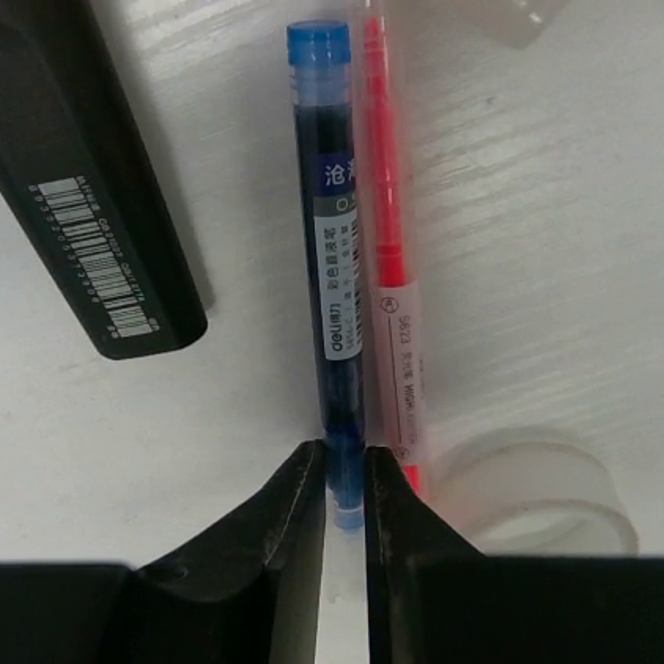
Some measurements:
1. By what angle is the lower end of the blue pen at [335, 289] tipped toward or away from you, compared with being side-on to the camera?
Away from me by 32°
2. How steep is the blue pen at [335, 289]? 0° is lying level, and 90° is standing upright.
1°
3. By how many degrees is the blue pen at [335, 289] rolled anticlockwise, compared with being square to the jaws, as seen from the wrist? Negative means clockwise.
1
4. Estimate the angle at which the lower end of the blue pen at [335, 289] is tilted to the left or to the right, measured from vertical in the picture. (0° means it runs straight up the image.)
To the right by 3°
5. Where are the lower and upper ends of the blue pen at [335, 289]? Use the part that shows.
[349, 529] and [319, 21]
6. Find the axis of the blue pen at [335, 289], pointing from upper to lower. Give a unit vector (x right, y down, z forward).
(0.05, 0.85, 0.52)
